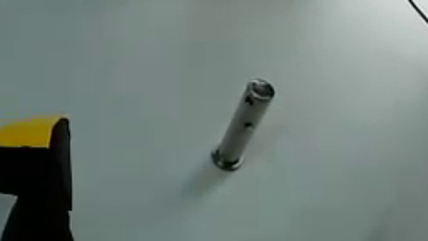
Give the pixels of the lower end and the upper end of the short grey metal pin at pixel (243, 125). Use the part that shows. (221, 168) and (265, 81)
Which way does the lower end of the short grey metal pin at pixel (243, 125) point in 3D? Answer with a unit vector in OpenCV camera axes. x=-0.25, y=0.61, z=0.75
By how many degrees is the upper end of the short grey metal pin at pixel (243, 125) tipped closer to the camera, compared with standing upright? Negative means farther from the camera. -1
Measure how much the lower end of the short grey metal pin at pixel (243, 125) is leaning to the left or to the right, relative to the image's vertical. Left by 27 degrees
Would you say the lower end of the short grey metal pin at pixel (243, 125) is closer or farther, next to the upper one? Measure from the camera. Farther
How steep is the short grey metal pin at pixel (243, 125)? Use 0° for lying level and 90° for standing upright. 89 degrees
